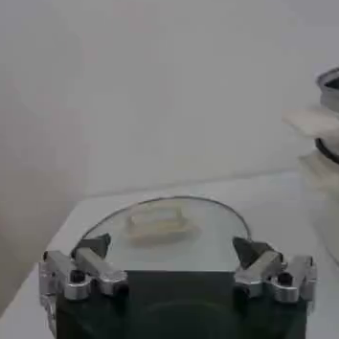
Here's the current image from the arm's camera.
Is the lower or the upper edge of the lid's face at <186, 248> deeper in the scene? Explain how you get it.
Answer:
Normal (right, down, forward): [-0.19, -0.90, -0.40]
Result: upper
